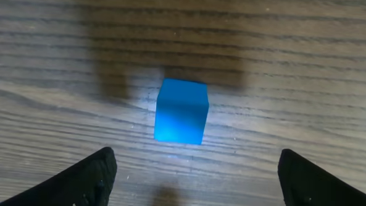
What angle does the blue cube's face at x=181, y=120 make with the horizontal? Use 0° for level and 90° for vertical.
5 deg
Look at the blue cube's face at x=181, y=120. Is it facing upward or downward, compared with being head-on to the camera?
down
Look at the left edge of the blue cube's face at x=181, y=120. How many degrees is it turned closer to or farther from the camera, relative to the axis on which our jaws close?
closer by 3 deg
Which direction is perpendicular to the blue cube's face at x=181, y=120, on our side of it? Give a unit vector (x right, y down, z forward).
x=-0.02, y=0.36, z=-0.93
